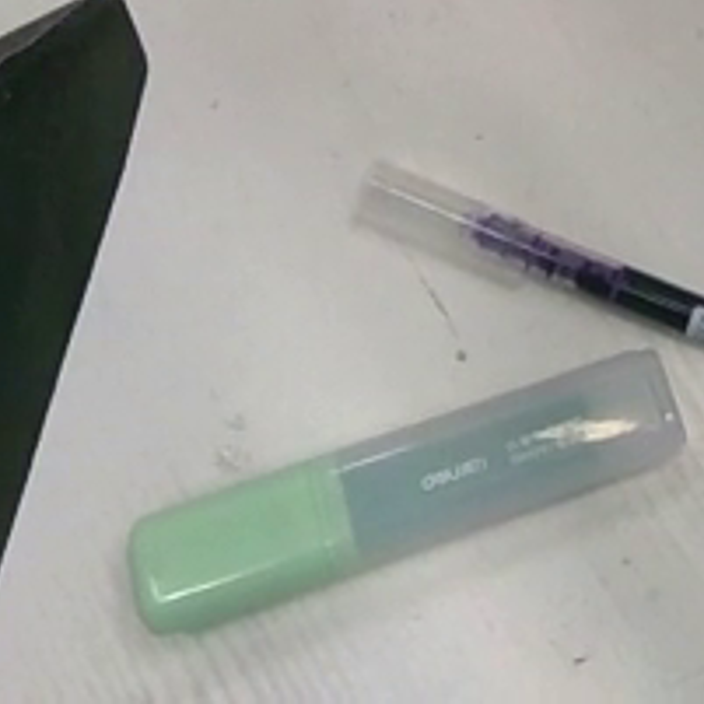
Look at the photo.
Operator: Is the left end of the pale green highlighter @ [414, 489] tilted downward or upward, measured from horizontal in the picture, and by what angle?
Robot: 19° down
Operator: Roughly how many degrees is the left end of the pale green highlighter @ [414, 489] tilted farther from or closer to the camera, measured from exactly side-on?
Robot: 0°
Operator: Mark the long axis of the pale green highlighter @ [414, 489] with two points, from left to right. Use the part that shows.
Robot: [131, 587] and [674, 398]
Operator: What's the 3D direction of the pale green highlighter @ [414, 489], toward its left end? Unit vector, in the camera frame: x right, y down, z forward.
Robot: (-0.96, 0.28, 0.02)
